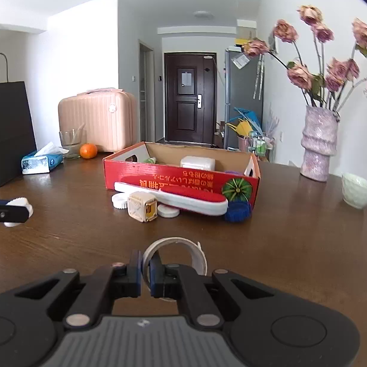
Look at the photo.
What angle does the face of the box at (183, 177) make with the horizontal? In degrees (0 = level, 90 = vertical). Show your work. Normal (right, down, forward): x=-0.23, y=0.34, z=-0.91
Up: x=0.05, y=-0.93, z=-0.35
Result: 89 degrees.
